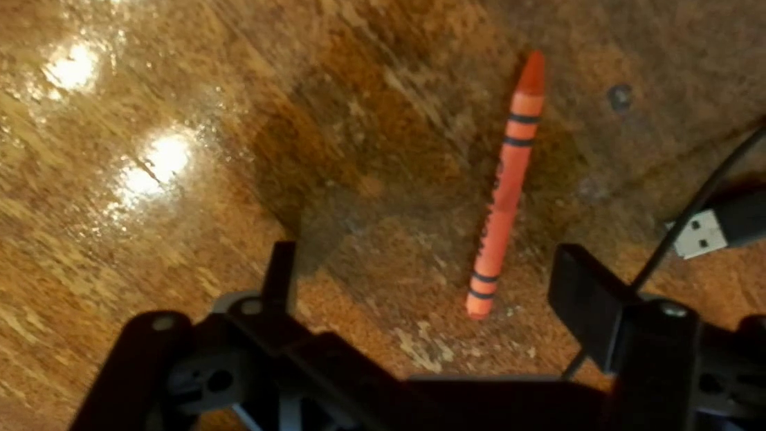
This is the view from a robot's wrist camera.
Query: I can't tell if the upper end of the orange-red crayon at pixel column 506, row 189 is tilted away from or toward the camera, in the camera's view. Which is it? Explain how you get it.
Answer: Ends: upper column 540, row 51; lower column 474, row 319
Axis, lower to upper (right, down, forward): x=0.11, y=-0.88, z=-0.45
Result: toward the camera
